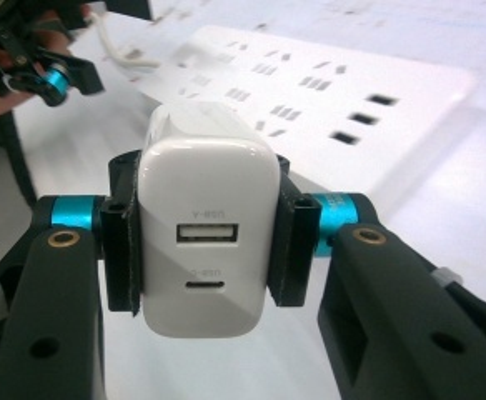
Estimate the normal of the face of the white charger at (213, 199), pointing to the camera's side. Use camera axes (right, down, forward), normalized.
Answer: x=0.17, y=0.36, z=-0.92
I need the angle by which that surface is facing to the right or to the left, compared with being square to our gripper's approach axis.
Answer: 2 degrees left
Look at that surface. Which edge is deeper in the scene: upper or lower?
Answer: lower
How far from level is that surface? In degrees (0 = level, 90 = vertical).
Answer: 64 degrees
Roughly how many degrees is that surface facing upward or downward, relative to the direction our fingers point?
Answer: 3 degrees down
